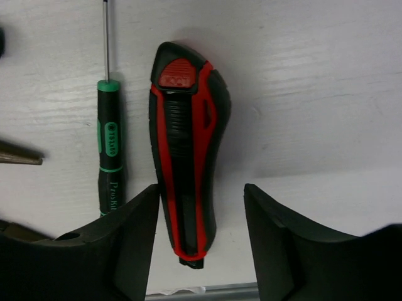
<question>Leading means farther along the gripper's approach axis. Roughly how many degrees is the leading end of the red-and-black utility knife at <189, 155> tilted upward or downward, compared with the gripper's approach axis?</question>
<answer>72 deg up</answer>
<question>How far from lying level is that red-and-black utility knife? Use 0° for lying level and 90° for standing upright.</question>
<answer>2 deg</answer>
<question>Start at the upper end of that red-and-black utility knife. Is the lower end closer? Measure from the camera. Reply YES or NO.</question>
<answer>NO</answer>
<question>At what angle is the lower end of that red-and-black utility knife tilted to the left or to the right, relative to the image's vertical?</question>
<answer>1 deg right</answer>
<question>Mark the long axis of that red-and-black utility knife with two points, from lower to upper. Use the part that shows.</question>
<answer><191, 268> and <188, 42></answer>
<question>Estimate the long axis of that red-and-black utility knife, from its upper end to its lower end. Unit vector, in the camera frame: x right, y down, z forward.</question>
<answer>(-0.01, 0.87, 0.50)</answer>
